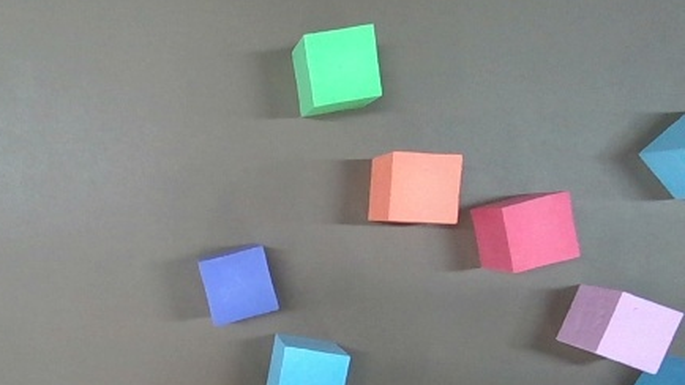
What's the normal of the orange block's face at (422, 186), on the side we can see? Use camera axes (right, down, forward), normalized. [0.27, -0.03, -0.96]
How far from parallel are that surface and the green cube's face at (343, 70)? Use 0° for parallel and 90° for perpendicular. 1°.
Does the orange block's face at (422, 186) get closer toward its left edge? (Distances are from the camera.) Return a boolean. True
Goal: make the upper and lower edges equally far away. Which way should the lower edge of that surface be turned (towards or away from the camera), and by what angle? Turn it 2° away from the camera.
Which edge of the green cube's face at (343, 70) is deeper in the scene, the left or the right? The right edge.
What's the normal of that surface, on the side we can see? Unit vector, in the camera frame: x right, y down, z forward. [0.25, -0.03, -0.97]
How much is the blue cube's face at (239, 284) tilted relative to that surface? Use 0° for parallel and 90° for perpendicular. 1°.
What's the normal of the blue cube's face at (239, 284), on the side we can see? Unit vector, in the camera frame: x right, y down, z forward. [0.25, -0.04, -0.97]
